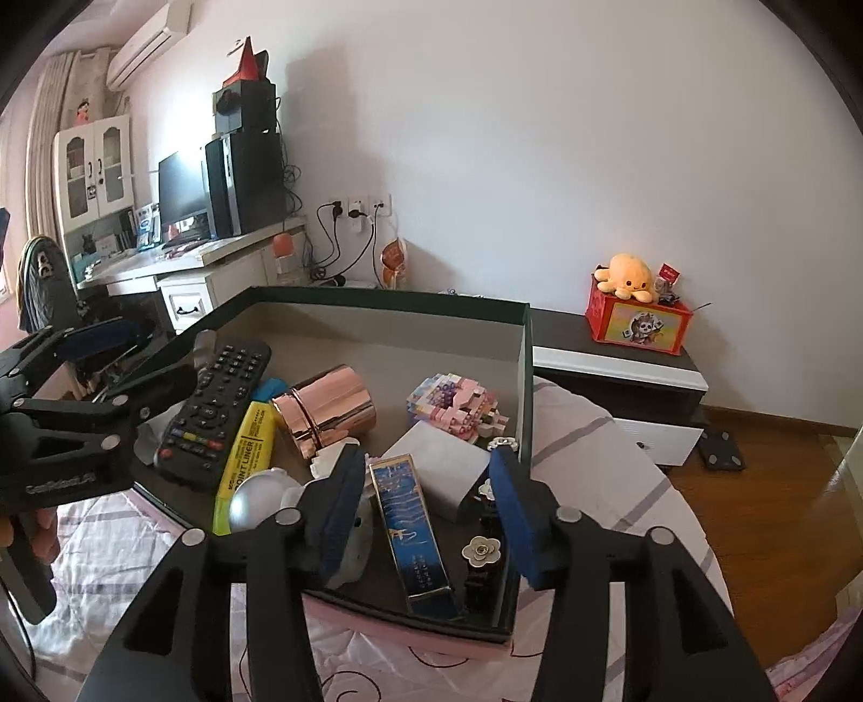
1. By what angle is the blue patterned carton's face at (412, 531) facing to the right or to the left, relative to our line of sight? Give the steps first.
Normal (right, down, forward): (-0.01, -0.66, -0.75)
Result: To the left by 4°.
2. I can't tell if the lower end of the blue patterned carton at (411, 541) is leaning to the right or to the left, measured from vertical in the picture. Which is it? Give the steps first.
Ends: lower (436, 623); upper (389, 457)
Result: To the right.
